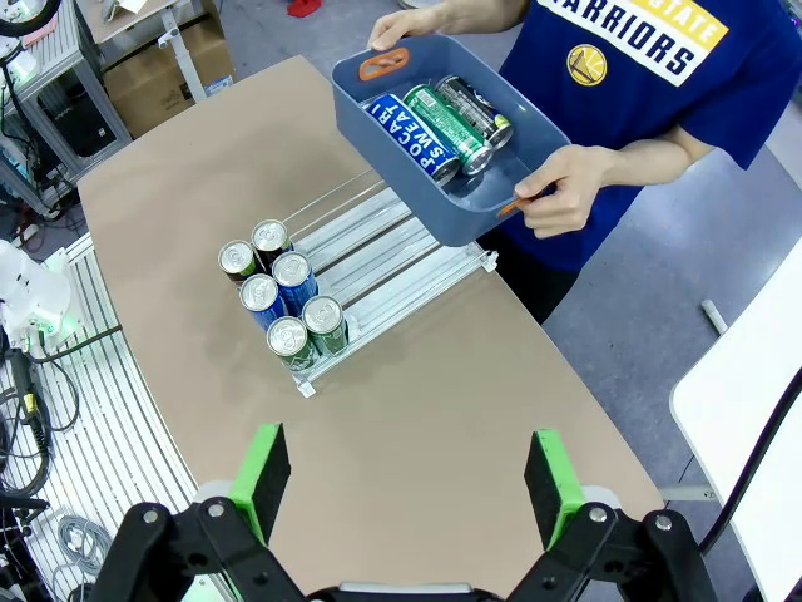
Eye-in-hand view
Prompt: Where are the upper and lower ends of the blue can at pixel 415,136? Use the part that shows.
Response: 376,98 and 454,176

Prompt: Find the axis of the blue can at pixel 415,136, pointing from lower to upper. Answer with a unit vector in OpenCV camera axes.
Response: x=-0.62, y=-0.76, z=0.18

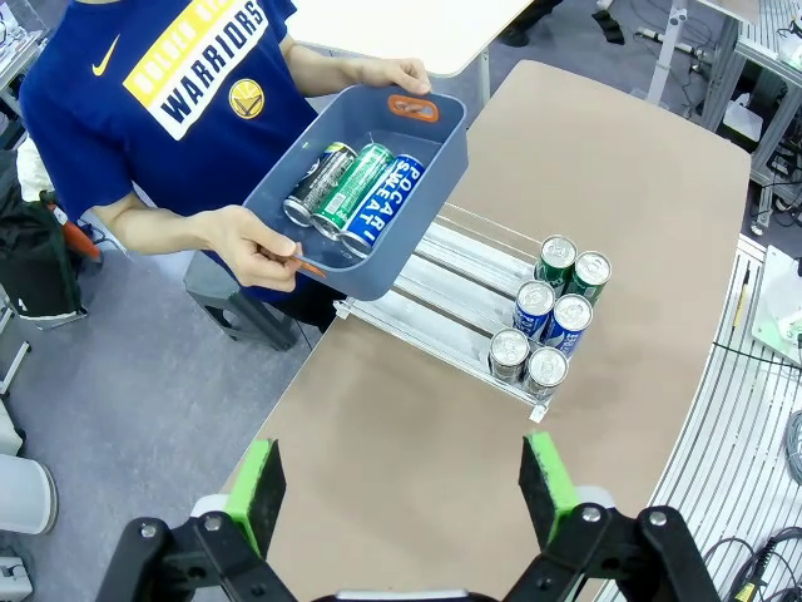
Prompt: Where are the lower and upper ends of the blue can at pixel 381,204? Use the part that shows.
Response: 349,250 and 414,158

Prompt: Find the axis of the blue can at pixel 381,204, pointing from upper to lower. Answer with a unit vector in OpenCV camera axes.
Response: x=-0.51, y=0.82, z=-0.25

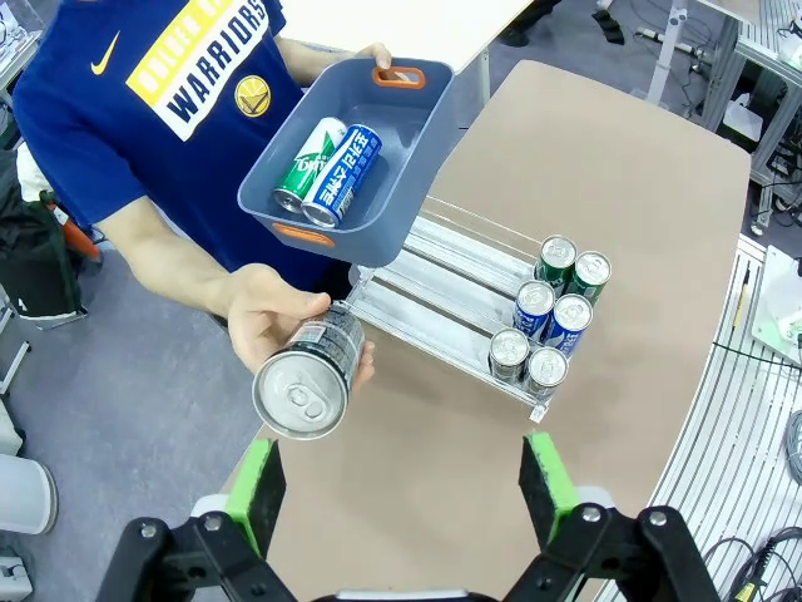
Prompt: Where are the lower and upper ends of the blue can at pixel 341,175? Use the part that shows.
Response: 314,223 and 370,129

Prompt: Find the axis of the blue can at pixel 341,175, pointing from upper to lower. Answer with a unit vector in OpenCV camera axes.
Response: x=-0.41, y=0.87, z=-0.27

